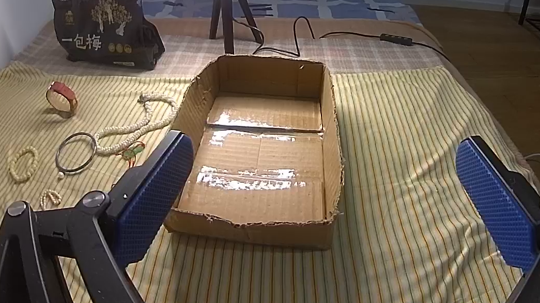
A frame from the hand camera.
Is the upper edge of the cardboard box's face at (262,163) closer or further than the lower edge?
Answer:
further
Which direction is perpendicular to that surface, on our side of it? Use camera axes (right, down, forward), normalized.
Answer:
[-0.03, -0.68, -0.73]
